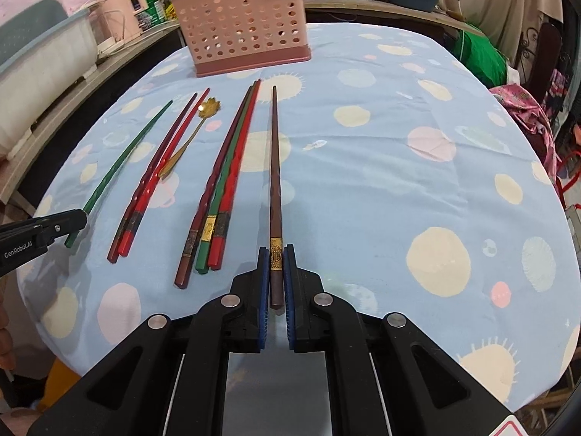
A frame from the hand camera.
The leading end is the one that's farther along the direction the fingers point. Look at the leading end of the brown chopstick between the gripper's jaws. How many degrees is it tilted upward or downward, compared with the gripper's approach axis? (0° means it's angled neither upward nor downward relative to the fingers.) Upward by 34°
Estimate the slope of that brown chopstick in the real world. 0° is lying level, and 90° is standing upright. 5°
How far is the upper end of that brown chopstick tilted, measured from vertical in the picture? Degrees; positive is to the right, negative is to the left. -1
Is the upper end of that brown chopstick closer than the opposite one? No
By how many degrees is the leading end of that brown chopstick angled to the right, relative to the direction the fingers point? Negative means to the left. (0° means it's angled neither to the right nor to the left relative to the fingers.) -1
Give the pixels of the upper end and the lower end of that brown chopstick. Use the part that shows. (274, 86) and (277, 312)
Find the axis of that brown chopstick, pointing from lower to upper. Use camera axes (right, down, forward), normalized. (-0.05, -0.81, 0.59)
